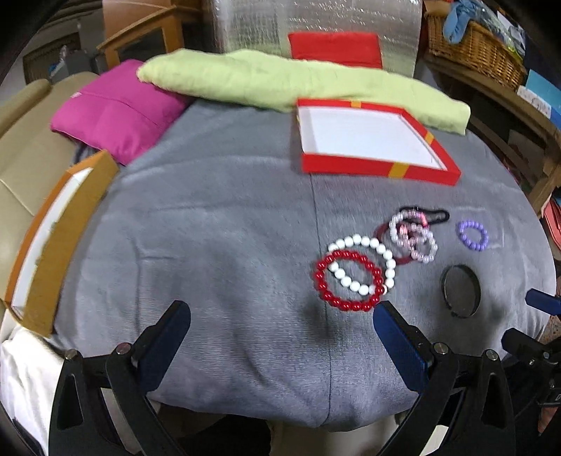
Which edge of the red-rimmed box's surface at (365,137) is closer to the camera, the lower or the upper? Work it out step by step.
Normal (right, down, forward): x=-0.06, y=-0.62, z=-0.78
Result: the lower edge
